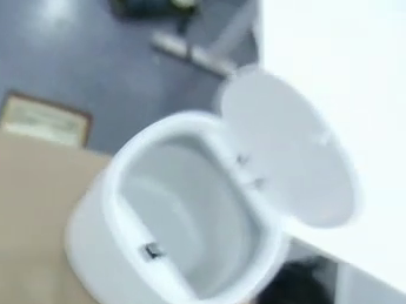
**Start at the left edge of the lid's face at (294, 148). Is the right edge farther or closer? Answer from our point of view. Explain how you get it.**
Normal (right, down, forward): x=-0.73, y=0.55, z=-0.41
Result: Closer

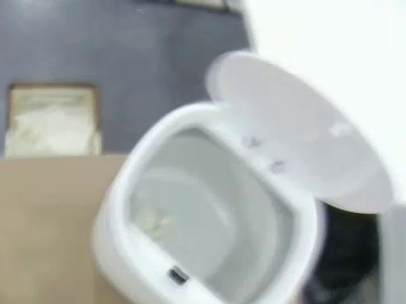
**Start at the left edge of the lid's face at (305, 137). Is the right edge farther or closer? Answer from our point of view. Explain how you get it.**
Normal (right, down, forward): x=-0.58, y=0.78, z=-0.25
Result: Closer

